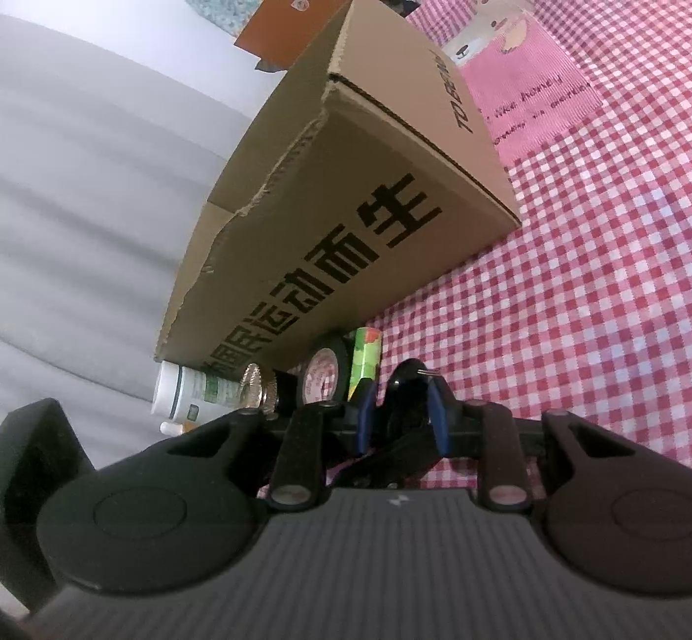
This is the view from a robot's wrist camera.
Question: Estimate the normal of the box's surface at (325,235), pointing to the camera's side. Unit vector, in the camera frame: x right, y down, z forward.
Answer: x=0.00, y=0.88, z=-0.47

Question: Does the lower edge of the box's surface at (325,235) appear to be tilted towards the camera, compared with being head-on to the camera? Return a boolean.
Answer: False

